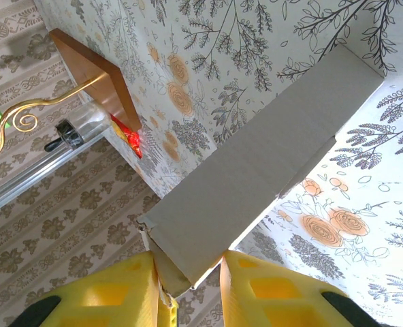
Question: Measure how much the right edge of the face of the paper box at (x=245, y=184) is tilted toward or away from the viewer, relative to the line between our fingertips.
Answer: 5 deg away

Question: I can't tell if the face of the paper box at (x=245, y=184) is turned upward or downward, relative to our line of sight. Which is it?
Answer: Up

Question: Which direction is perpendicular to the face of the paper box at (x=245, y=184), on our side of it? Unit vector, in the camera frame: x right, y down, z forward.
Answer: [0.13, -0.37, -0.92]

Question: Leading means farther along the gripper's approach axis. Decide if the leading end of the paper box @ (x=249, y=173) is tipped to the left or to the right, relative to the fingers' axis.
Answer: Right

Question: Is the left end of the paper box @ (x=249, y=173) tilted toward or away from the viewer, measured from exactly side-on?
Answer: Toward

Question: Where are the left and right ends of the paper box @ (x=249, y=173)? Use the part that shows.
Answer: (x=149, y=271) and (x=363, y=61)

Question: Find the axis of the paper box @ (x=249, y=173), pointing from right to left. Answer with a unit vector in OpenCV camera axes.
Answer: [-0.70, 0.62, -0.35]

